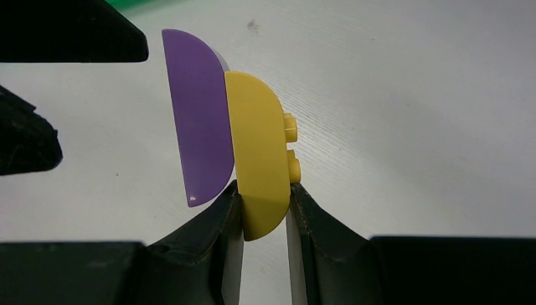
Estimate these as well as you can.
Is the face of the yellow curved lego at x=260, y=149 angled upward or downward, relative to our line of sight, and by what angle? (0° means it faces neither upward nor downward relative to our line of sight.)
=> 11 degrees down
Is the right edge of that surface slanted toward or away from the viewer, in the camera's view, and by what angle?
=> 3 degrees away
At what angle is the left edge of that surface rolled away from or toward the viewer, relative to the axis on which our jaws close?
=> 5 degrees toward
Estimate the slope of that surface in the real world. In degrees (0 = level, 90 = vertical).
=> 31 degrees
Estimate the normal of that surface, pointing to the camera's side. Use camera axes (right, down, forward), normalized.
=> [0.07, 0.19, -0.98]
